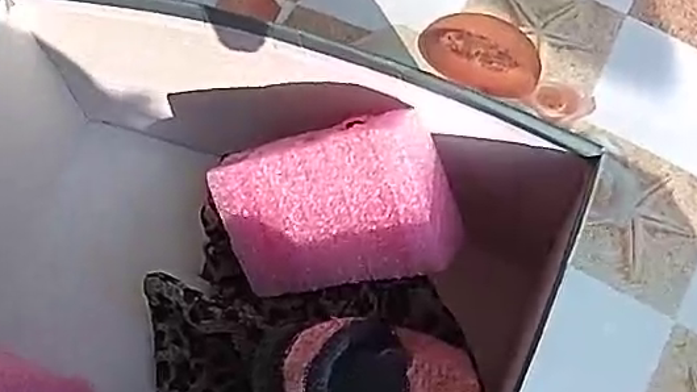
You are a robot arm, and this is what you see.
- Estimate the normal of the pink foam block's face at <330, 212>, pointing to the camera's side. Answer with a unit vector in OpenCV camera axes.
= x=-0.38, y=0.32, z=-0.87
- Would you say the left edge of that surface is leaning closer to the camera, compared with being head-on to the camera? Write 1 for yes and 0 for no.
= 0
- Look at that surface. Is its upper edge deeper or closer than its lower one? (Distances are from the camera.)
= Closer.
